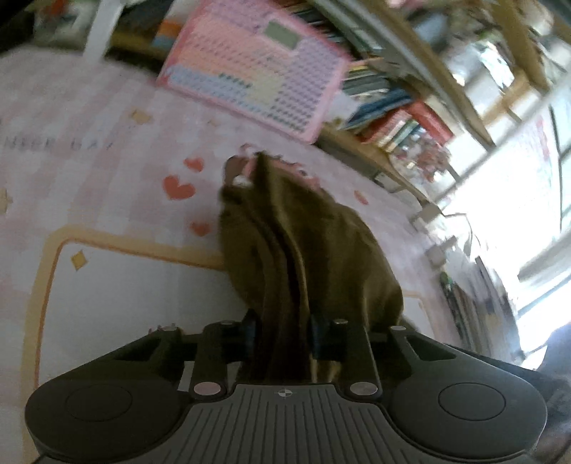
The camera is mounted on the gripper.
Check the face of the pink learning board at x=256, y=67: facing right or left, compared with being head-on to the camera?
right
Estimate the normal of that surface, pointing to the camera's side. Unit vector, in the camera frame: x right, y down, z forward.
(0.45, 0.45, -0.77)
